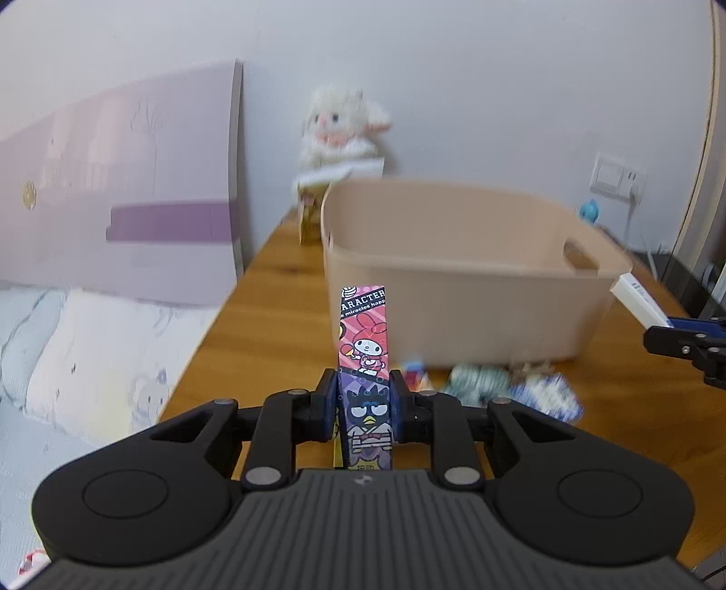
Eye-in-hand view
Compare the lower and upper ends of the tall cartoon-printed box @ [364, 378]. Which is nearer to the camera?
The lower end.

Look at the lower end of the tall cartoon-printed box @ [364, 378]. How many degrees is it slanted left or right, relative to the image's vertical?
0°.

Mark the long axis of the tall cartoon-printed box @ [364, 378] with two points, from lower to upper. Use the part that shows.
[364, 469] and [365, 286]

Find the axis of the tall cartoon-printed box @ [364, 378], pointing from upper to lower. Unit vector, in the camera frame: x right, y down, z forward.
(-0.01, 0.83, -0.55)

